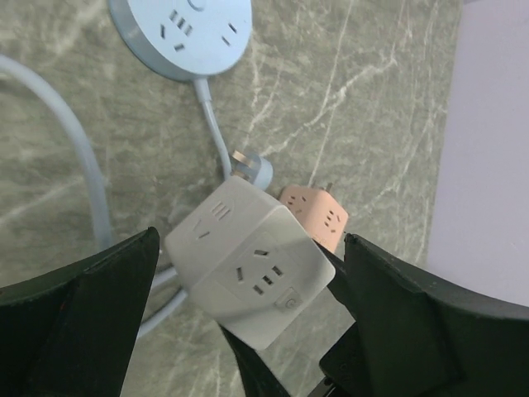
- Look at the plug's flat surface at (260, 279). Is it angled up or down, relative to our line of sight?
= Down
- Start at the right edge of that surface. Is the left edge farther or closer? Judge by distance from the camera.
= Closer
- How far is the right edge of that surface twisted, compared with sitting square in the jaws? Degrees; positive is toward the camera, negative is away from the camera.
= -26
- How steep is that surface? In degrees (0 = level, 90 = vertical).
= 18°
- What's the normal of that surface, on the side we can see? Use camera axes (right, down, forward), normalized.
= x=0.43, y=0.25, z=-0.87
